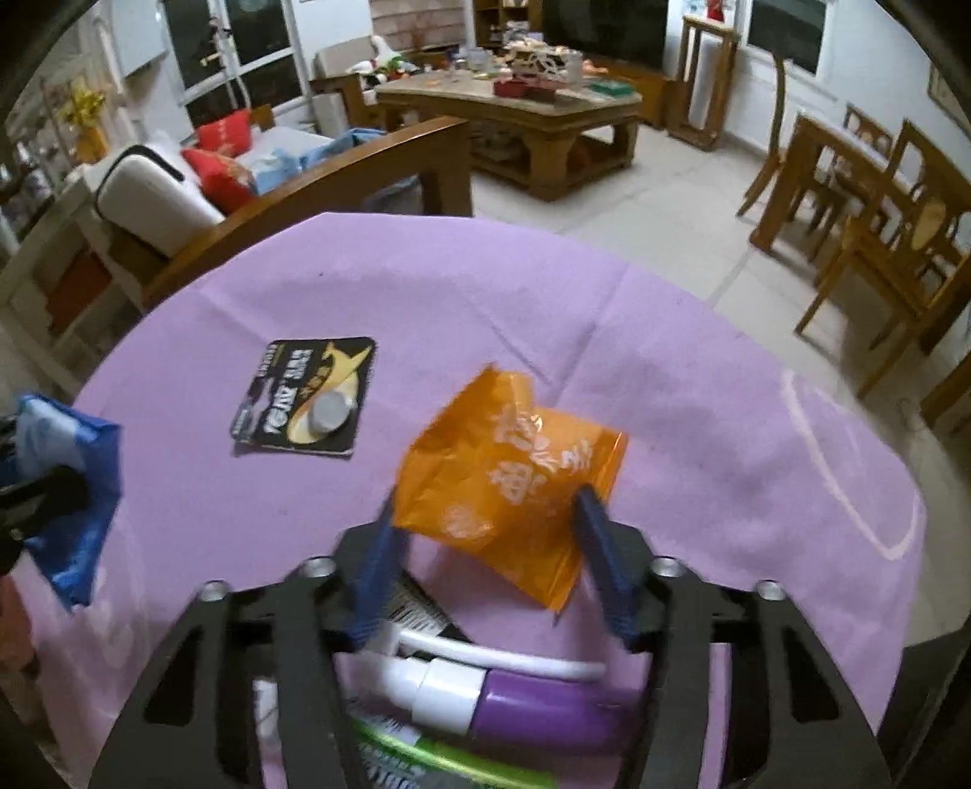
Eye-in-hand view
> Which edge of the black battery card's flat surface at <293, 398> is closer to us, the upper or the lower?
The lower edge.
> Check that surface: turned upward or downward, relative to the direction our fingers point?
Upward.
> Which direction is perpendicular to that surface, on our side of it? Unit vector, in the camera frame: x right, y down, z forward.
[-0.06, -0.51, -0.86]
